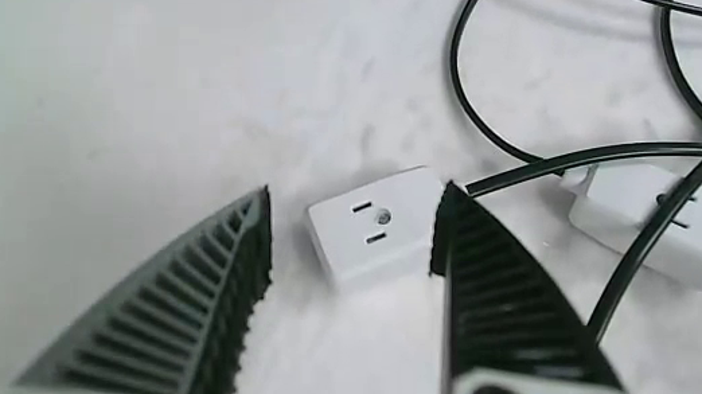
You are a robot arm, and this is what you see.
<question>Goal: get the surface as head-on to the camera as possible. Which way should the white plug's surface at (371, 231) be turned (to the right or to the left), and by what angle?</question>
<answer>Turn it to the left by 4°</answer>
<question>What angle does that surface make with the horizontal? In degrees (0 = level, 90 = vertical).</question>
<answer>3°</answer>
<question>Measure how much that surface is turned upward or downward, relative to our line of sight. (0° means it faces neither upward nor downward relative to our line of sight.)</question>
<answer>Upward by 21°</answer>
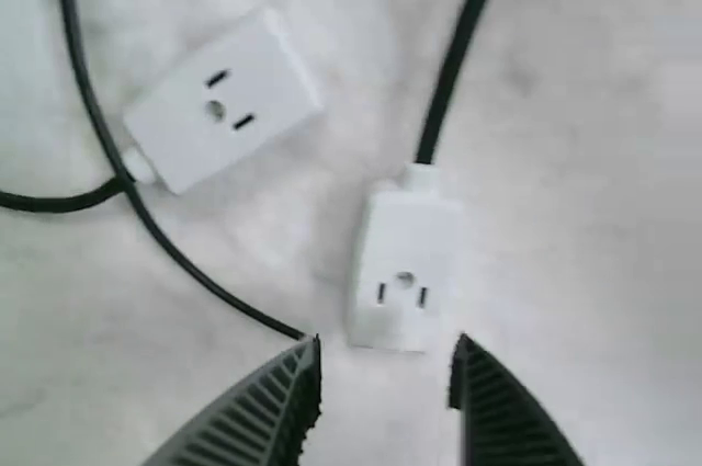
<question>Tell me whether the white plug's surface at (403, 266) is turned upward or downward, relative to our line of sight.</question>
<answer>Downward</answer>
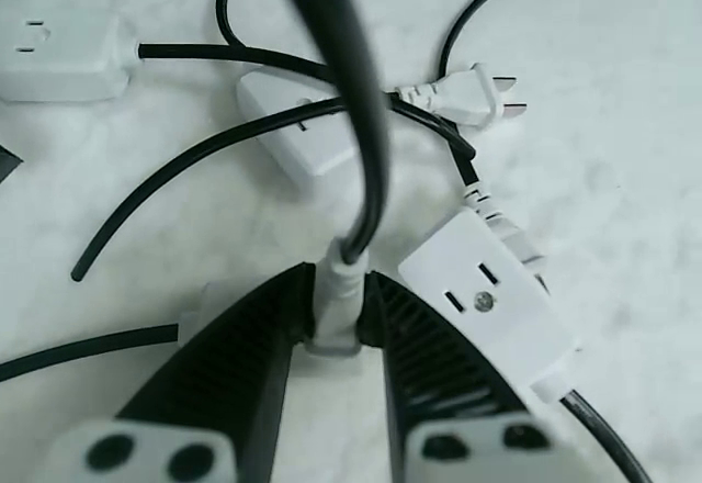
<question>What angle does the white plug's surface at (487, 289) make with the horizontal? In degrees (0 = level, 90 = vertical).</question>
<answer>15°</answer>
